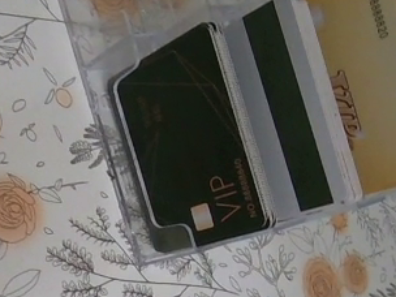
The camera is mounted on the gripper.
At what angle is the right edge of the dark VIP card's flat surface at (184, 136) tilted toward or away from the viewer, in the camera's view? Toward by 24 degrees
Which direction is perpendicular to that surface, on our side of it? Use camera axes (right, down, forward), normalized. (-0.38, 0.03, -0.92)
